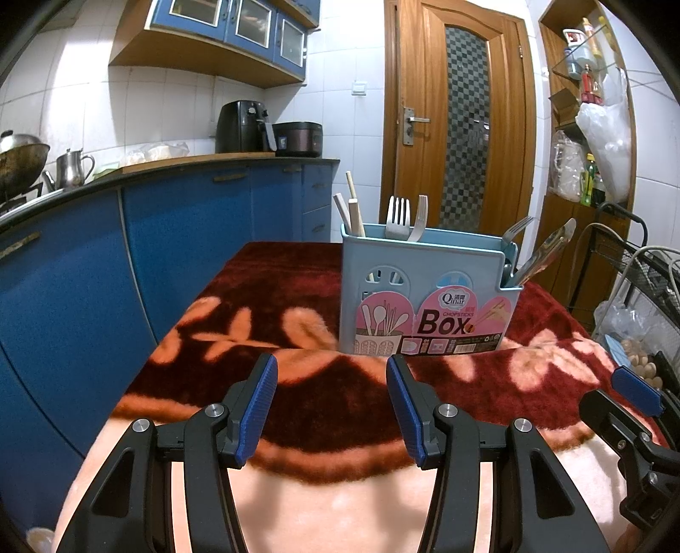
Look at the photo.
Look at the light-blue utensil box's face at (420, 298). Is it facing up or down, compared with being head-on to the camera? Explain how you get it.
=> Normal (right, down, forward): (-0.03, 0.38, -0.92)
Result: Down
